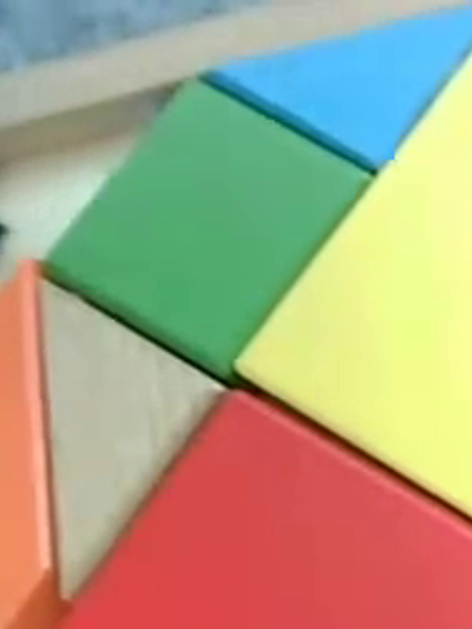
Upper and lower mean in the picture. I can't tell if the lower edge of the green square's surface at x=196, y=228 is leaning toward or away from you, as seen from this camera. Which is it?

toward

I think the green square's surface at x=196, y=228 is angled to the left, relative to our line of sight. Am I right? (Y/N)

Y

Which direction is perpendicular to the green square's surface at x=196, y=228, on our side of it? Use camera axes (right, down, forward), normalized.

[-0.47, -0.44, -0.77]

